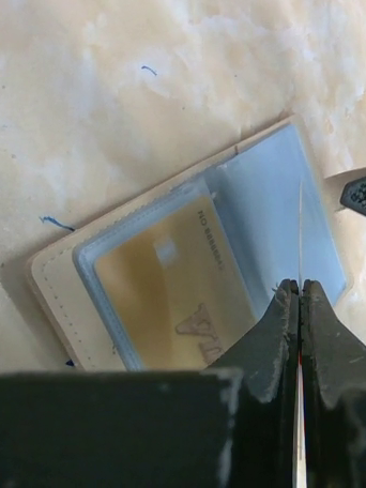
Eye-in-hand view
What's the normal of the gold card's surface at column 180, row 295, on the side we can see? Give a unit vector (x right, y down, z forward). [0.69, -0.04, -0.73]
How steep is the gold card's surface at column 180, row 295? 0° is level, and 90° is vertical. 2°
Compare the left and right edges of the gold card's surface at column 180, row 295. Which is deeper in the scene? the right edge
